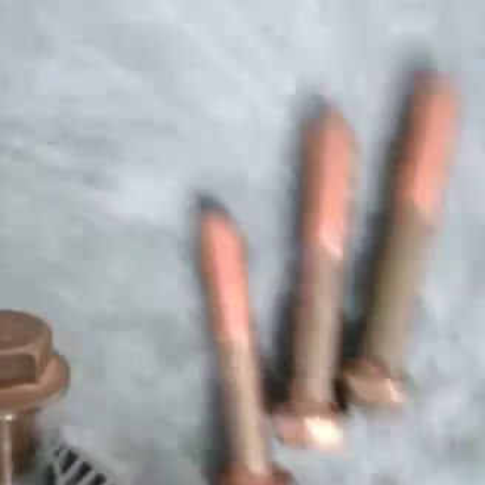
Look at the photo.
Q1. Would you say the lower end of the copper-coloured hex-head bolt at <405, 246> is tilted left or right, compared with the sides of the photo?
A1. Left.

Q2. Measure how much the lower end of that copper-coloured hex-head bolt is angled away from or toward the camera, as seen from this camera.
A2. 0 degrees.

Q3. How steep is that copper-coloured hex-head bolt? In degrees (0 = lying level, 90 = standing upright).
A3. 5 degrees.

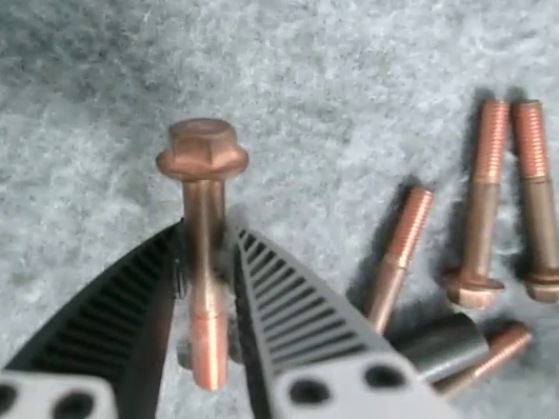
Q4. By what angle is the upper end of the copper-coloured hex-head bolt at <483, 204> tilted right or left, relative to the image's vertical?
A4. Right by 7 degrees.

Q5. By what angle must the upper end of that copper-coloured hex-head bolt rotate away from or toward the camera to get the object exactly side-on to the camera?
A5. Turn it away from the camera by 3 degrees.

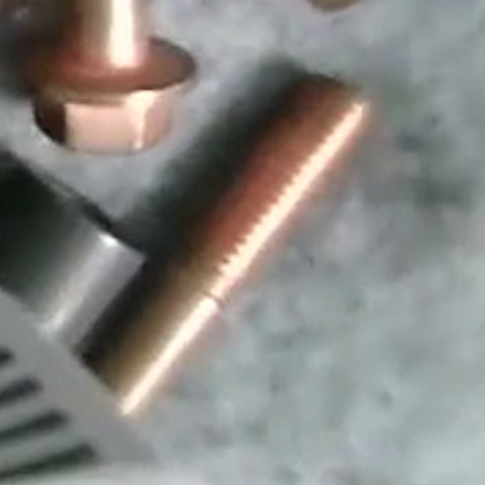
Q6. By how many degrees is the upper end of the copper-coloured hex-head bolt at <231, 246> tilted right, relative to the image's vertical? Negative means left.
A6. 39

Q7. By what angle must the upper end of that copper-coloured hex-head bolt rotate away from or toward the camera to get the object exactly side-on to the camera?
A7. Turn it away from the camera by 3 degrees.

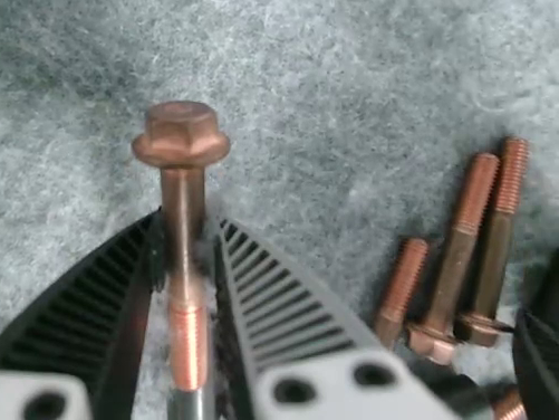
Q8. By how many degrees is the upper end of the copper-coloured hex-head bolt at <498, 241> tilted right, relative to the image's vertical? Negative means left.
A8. 11

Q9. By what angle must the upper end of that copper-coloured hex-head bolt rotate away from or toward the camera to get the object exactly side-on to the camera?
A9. Turn it toward the camera by 6 degrees.

